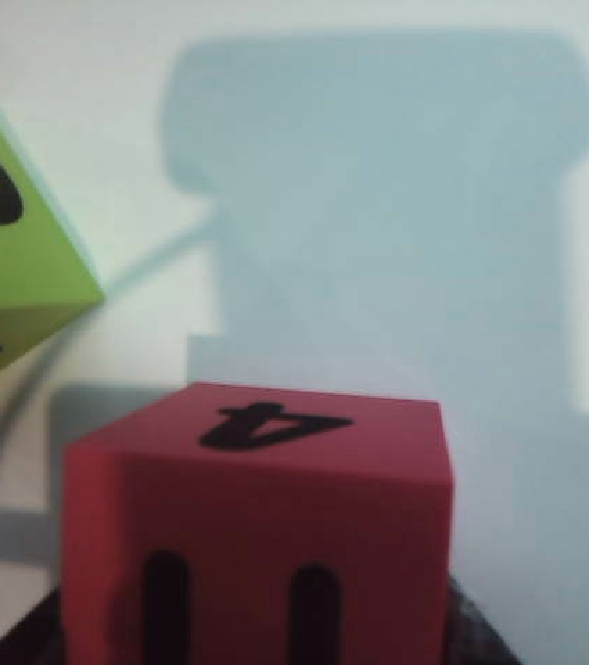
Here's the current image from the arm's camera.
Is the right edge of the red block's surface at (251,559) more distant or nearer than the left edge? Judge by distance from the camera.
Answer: nearer
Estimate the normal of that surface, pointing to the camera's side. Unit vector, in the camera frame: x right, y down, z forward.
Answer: [-0.18, 0.07, -0.98]
